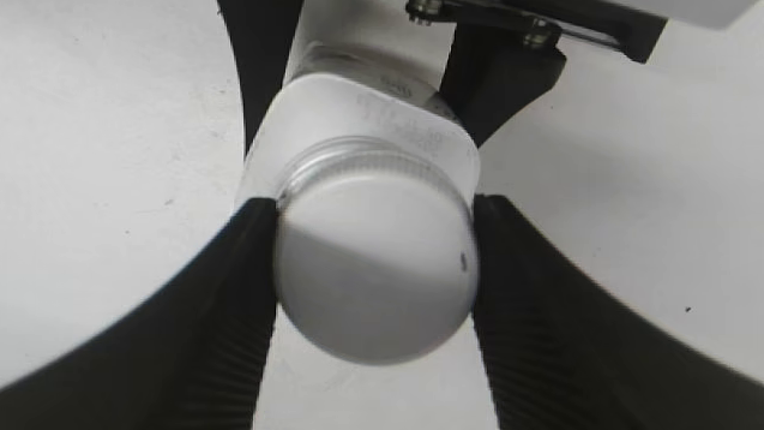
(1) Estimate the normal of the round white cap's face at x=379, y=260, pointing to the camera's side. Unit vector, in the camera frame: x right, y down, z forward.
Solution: [-0.02, 0.31, -0.95]
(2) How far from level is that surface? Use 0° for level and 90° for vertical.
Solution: 6°
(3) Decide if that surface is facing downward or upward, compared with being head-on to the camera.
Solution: down
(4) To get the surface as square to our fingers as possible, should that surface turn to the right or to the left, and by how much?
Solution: turn it right by 3°
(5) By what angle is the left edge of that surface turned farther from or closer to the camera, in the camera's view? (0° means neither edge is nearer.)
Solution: farther by 1°
